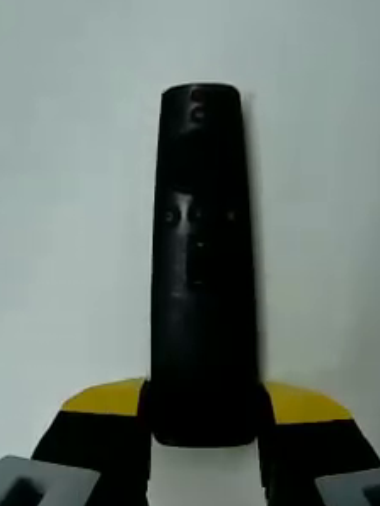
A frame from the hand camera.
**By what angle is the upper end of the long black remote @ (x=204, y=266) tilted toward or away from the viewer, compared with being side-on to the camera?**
Away by 12°

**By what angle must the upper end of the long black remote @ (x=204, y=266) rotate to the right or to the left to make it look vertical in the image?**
Turn it right by 2°

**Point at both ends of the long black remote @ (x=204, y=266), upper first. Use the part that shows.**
(x=200, y=84) and (x=210, y=446)

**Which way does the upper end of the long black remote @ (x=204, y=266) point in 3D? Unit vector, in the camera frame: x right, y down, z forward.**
[-0.02, -0.98, 0.19]

